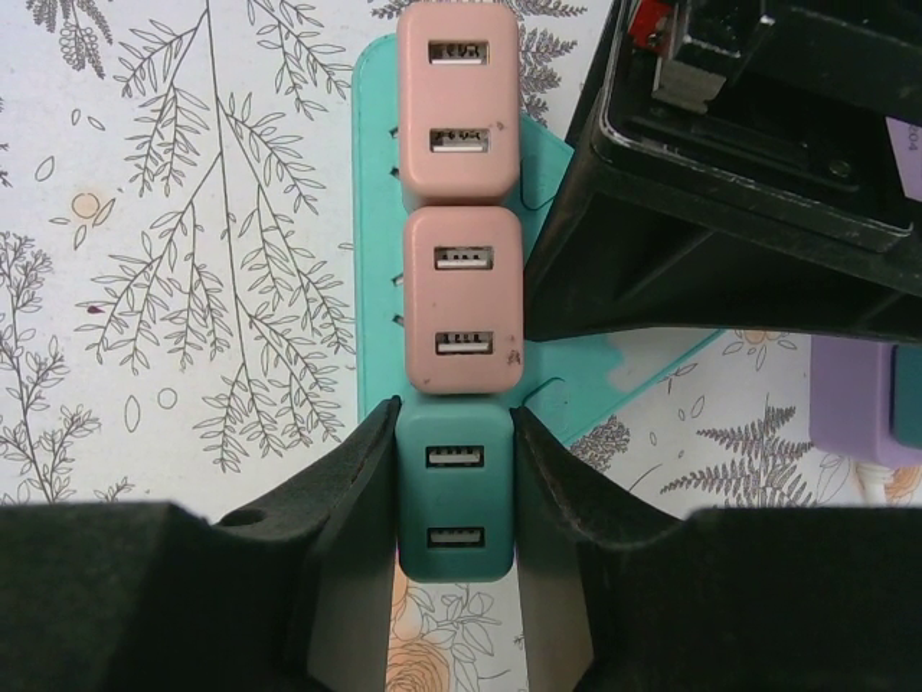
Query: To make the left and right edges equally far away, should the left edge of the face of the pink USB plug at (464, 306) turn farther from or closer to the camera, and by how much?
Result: turn it 5 degrees farther from the camera
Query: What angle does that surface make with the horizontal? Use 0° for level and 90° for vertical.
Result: 10 degrees
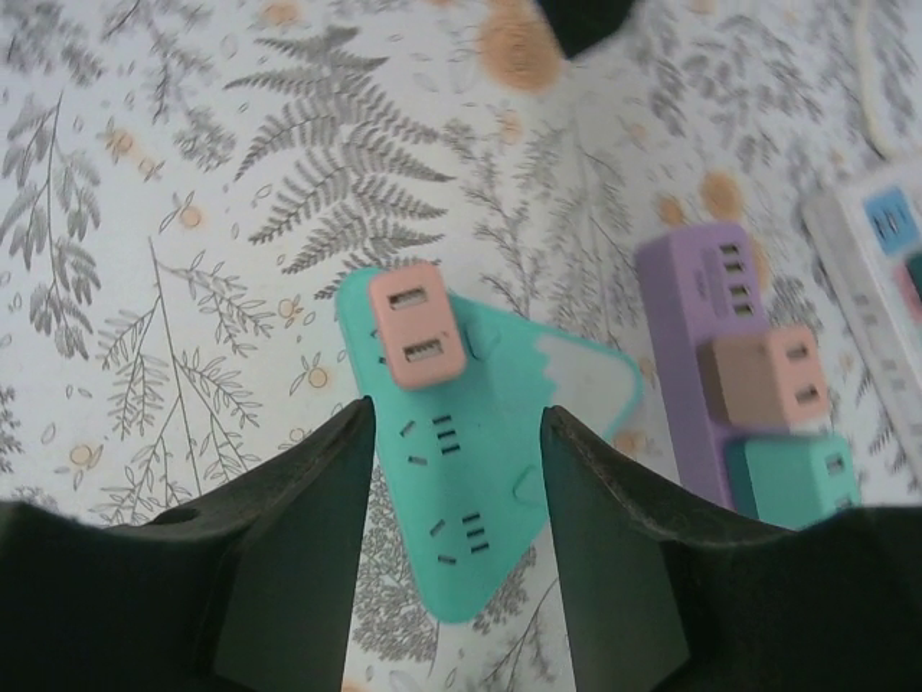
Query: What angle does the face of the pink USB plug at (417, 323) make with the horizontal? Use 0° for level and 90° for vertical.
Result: 8 degrees
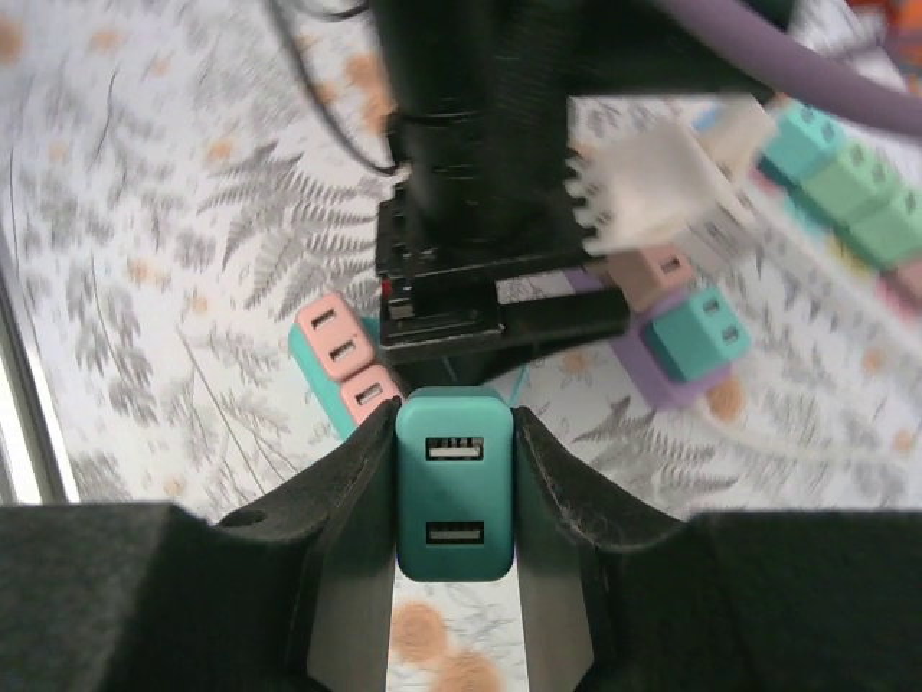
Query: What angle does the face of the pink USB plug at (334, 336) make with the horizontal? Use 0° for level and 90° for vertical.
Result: 4 degrees
